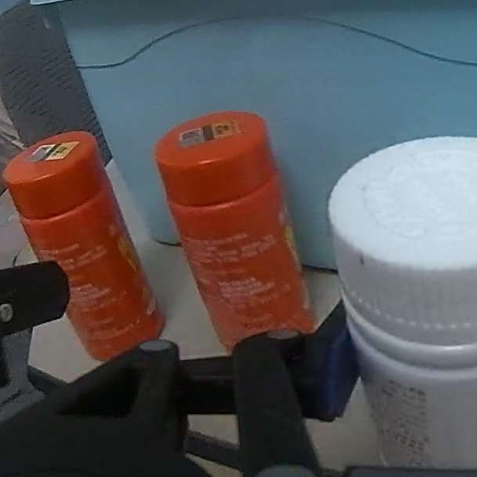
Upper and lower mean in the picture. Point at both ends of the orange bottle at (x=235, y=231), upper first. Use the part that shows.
(x=204, y=115) and (x=272, y=344)
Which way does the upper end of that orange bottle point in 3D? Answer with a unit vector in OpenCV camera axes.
(-0.25, -0.83, -0.50)
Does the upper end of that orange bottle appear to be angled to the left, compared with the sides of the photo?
Yes.
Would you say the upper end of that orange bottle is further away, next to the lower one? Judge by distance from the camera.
No.
